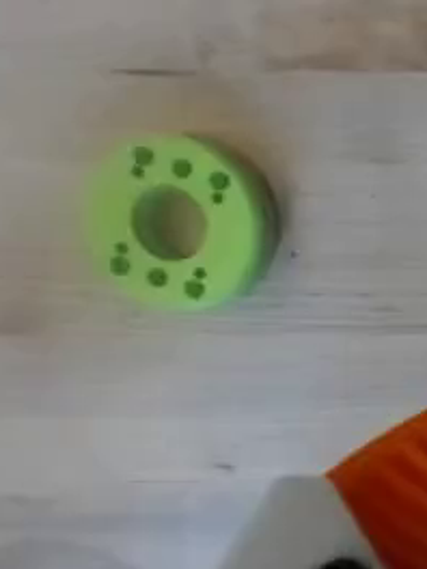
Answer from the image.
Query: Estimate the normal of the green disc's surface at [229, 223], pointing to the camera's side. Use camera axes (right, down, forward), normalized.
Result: (-0.50, 0.08, -0.86)
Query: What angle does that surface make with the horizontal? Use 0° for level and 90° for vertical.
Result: 1°.
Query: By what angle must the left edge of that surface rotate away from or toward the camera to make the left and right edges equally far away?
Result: Turn it 29° toward the camera.
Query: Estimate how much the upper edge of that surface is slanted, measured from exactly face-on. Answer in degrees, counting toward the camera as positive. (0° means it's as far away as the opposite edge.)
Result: 1
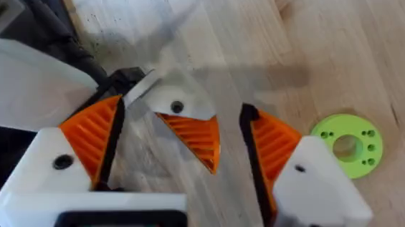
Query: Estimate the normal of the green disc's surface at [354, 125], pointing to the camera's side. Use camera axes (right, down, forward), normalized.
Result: (-0.07, 0.16, -0.98)
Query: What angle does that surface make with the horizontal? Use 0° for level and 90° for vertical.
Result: 1°.
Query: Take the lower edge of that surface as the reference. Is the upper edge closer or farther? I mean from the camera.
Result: Closer.
